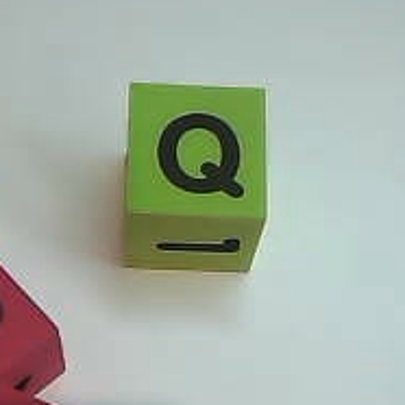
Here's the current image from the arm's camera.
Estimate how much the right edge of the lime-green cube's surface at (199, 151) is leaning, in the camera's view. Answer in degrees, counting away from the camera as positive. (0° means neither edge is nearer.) 5
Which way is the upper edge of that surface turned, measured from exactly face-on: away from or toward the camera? Away.
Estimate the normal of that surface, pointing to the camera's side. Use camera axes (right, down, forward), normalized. [0.08, -0.44, -0.90]
